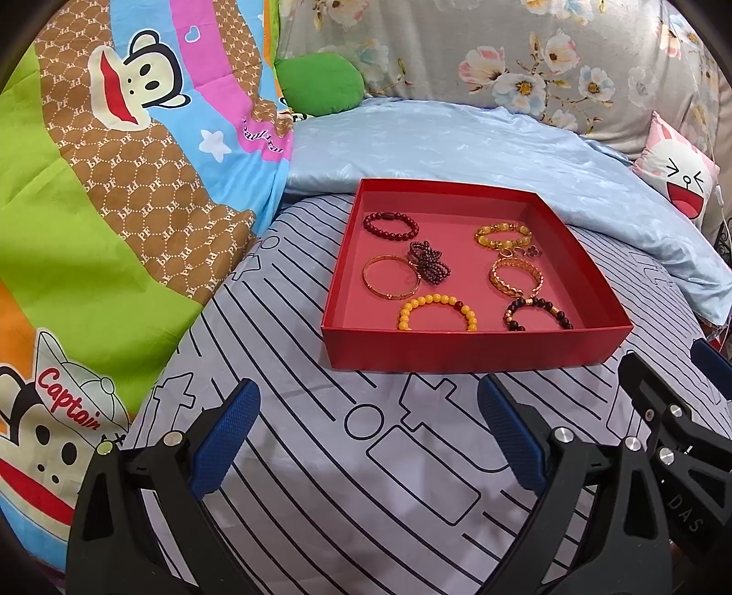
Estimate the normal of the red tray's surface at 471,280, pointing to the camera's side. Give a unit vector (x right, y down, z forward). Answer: (-0.04, -0.70, -0.71)
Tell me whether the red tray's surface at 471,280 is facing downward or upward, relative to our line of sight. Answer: Up
